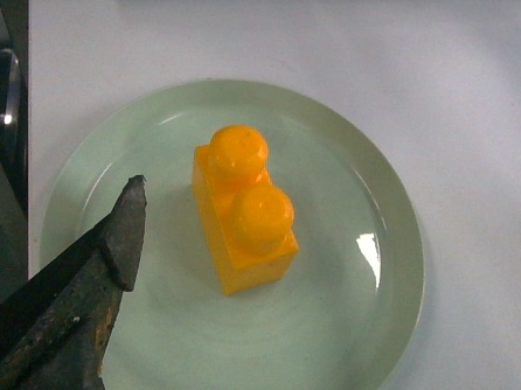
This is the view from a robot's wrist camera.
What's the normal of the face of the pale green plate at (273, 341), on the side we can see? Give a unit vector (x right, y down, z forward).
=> x=0.18, y=-0.47, z=-0.86
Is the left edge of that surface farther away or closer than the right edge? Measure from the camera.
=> Closer
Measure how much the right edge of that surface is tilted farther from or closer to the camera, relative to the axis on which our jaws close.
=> Farther from the camera by 15 degrees
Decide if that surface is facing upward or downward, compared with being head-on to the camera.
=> Upward
